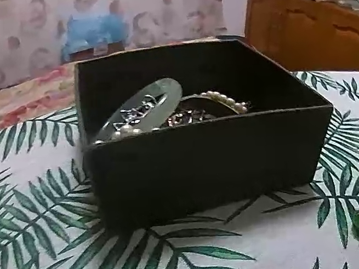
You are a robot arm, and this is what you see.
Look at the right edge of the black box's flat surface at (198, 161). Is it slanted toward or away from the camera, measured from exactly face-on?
Away from the camera
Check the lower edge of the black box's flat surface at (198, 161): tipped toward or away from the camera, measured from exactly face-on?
Away from the camera
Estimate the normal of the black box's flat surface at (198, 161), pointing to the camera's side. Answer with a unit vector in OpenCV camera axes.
(0.30, 0.51, -0.81)
